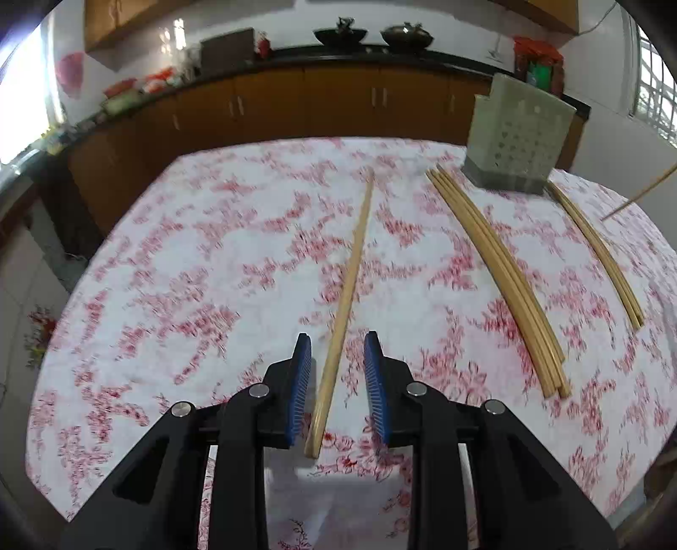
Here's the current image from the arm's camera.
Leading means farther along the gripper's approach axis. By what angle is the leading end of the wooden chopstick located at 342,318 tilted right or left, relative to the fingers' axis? right by 13°
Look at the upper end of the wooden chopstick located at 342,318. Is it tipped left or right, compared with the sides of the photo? right
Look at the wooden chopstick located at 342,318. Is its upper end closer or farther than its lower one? farther
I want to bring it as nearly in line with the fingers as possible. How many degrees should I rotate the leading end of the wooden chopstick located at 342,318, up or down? turn it down by 33°
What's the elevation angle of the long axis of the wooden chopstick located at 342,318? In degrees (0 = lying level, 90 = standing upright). 0°
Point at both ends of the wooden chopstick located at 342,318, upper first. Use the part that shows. 371,177 and 310,457
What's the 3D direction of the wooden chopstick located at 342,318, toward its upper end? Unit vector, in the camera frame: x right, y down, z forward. [0.19, -0.73, 0.66]
